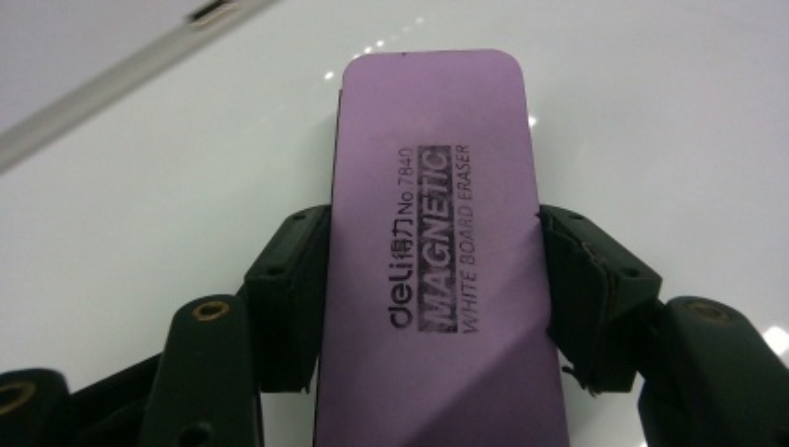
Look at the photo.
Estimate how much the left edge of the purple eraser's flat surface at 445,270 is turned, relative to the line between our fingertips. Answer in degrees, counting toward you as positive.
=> -2
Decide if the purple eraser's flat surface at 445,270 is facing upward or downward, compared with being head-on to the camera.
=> up
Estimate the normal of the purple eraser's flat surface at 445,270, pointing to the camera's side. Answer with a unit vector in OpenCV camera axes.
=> [-0.04, -0.35, -0.94]
